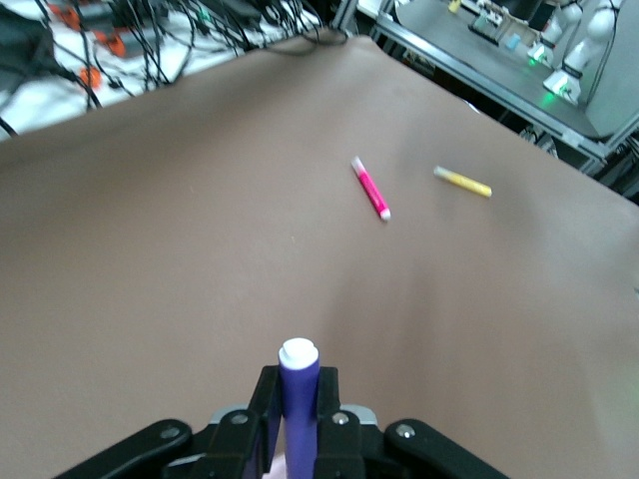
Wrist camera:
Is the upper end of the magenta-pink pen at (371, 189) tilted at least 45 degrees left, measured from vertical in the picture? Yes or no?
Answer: No
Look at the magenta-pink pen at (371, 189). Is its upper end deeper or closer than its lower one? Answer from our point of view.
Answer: Deeper
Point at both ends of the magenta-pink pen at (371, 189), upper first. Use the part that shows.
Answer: (353, 158) and (388, 219)
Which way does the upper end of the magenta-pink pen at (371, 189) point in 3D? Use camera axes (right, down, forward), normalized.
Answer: [-0.33, -0.76, 0.56]
